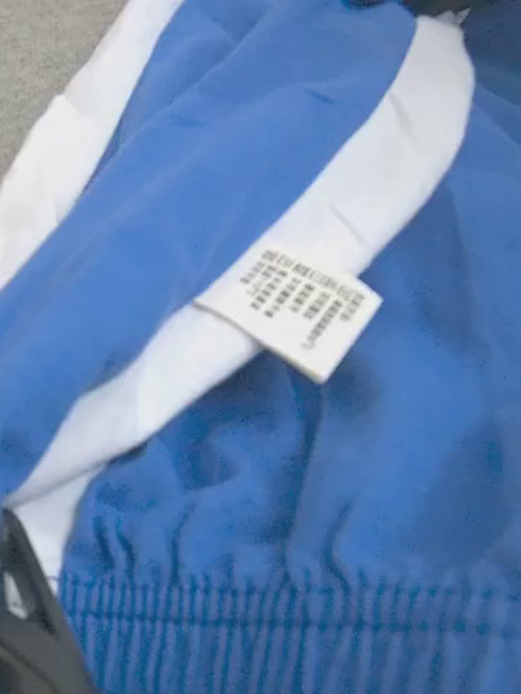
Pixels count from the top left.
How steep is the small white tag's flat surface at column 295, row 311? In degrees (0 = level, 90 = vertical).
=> 8°
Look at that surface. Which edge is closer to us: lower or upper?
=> lower
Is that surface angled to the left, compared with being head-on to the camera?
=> no
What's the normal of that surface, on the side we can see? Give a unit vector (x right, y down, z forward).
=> x=0.36, y=-0.62, z=-0.70
